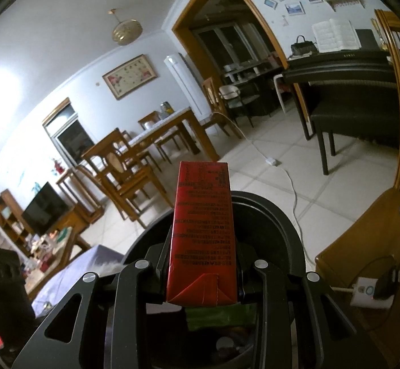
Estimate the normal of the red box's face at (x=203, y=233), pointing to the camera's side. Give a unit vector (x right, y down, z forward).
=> (0.02, -0.61, -0.79)
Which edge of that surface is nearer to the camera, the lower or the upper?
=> The lower edge
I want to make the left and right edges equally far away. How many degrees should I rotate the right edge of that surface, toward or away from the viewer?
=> Turn it toward the viewer by 3 degrees
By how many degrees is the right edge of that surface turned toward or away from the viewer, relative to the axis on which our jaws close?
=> Away from the viewer by 1 degree
